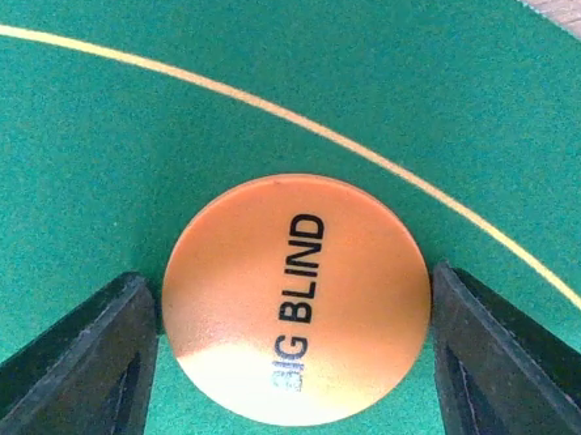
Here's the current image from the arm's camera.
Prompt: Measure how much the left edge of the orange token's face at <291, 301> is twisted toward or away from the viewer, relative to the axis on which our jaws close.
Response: 1° toward

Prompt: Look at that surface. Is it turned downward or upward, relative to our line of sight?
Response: Down

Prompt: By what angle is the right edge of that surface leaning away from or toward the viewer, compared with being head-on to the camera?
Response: 1° away

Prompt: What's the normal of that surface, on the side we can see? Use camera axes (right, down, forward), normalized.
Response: [0.01, 0.31, -0.95]

